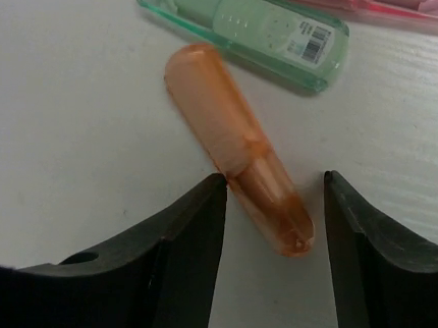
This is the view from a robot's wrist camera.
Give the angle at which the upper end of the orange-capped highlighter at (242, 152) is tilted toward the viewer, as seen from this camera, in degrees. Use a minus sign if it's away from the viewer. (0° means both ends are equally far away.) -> -5
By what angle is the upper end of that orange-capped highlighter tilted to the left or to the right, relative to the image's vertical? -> left by 31°
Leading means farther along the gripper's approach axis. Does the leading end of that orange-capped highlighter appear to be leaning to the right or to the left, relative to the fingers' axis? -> left
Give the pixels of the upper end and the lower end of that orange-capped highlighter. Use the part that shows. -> (179, 50) and (304, 254)
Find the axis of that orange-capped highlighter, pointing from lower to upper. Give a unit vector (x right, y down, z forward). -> x=-0.51, y=-0.85, z=0.09
